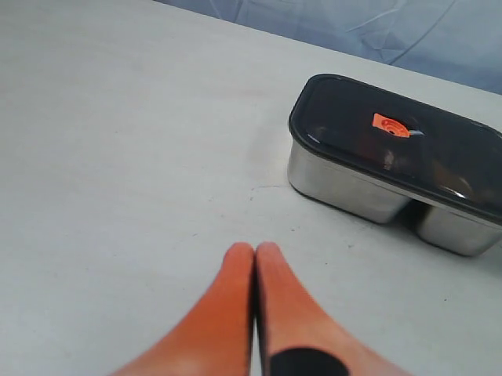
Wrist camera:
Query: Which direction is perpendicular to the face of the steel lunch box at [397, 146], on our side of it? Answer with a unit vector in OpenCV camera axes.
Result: x=0.23, y=-0.70, z=-0.68
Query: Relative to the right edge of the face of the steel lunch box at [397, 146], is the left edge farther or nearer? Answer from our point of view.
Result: Nearer.
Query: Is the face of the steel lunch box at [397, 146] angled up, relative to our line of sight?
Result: Yes.
